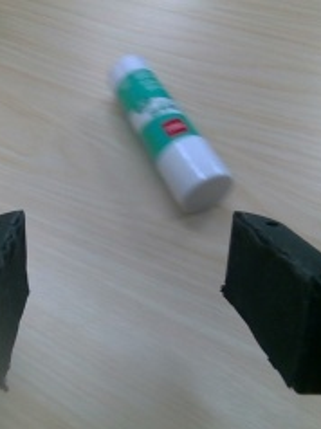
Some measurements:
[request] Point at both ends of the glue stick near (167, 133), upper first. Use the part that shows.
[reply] (120, 59) and (214, 204)
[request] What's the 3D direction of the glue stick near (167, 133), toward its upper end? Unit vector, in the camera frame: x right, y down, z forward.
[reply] x=-0.40, y=-0.76, z=0.51
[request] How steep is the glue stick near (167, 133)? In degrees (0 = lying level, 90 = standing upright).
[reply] 1 degree
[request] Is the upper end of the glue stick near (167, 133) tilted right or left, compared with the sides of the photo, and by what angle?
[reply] Left by 33 degrees
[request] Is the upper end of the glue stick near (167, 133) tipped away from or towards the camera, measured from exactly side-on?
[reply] Away
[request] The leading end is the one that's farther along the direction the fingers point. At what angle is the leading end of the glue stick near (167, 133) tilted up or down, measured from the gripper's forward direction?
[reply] Up by 36 degrees
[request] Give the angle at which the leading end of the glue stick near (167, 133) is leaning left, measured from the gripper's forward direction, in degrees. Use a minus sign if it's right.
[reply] 22
